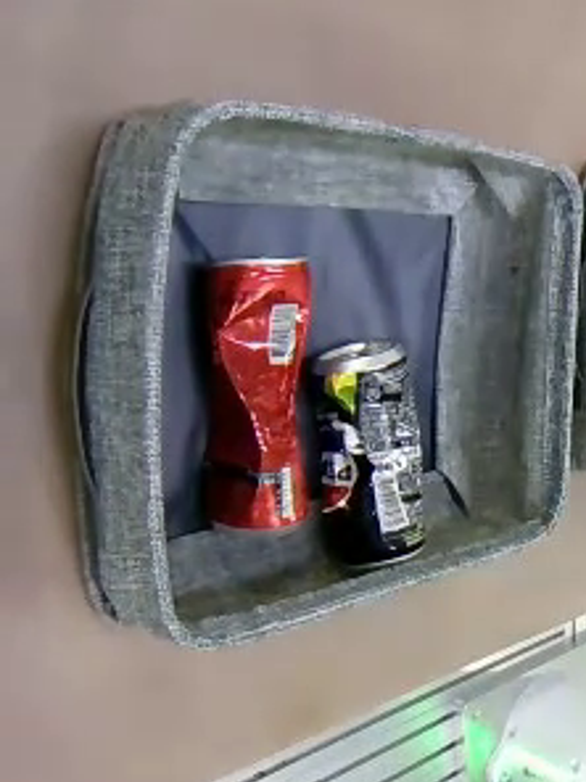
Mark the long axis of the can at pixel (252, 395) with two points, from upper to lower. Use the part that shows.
(259, 261) and (252, 529)
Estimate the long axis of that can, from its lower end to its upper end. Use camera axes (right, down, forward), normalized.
[0.01, -0.99, -0.13]
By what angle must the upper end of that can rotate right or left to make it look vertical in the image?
Turn it 1° left.
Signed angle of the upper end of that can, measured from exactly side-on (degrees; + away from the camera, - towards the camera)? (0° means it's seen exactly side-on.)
-8
